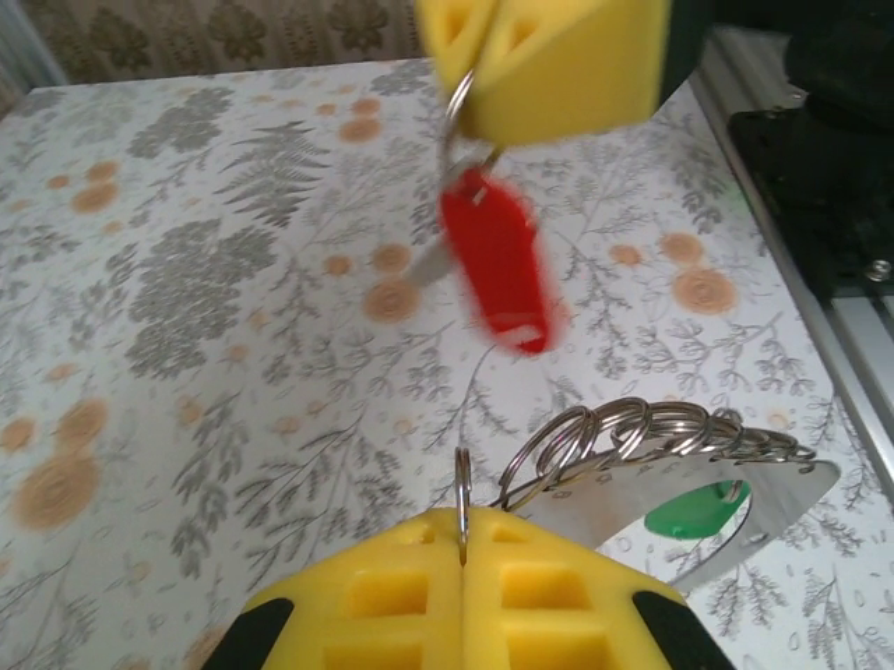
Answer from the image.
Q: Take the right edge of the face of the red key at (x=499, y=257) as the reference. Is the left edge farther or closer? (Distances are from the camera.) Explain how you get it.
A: Normal (right, down, forward): (-0.27, 0.63, -0.73)
Result: farther
